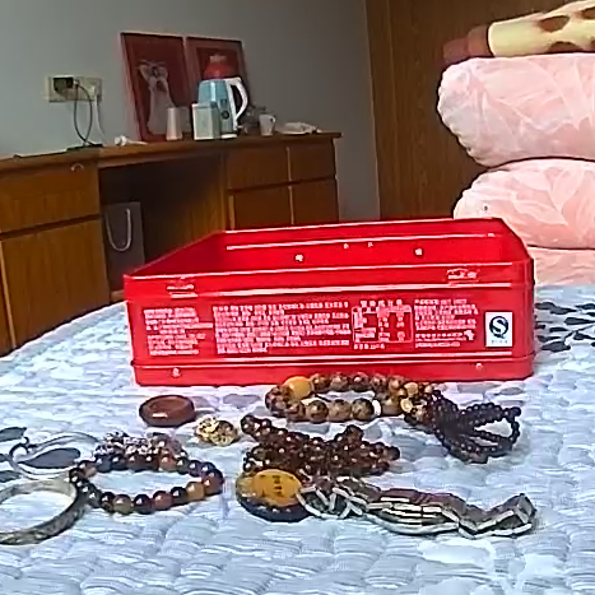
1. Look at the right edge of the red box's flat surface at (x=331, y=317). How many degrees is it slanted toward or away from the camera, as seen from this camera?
Toward by 8°
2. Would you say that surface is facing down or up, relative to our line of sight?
Down
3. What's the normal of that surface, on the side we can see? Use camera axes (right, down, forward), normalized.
(-0.17, 0.19, -0.97)
